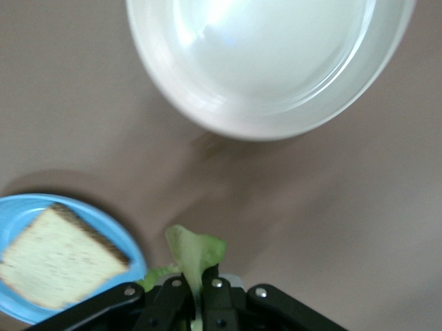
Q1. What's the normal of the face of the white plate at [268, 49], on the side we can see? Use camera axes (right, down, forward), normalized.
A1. [0.01, 0.38, -0.92]

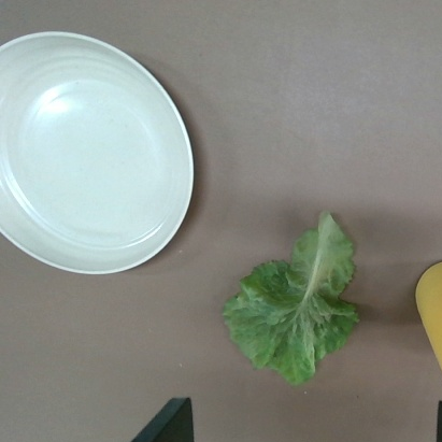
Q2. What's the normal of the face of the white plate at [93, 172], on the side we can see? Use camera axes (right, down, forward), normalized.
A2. [-0.28, 0.18, -0.94]

